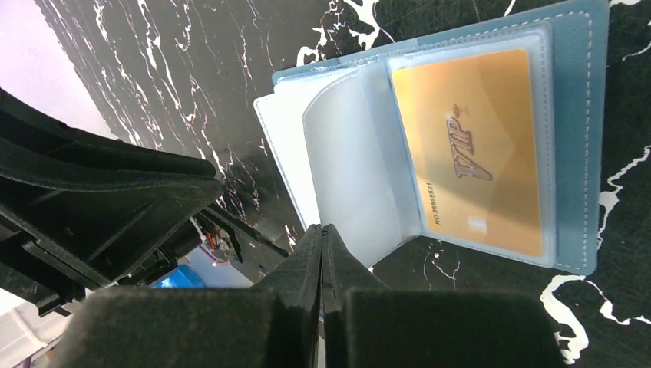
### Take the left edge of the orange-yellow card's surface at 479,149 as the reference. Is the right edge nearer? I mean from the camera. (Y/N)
Y

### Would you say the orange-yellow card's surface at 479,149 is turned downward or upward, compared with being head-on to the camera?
down

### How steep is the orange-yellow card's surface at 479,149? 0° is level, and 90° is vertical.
3°

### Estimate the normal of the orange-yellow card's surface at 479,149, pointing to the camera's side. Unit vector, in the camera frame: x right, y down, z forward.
[-0.61, 0.54, -0.58]

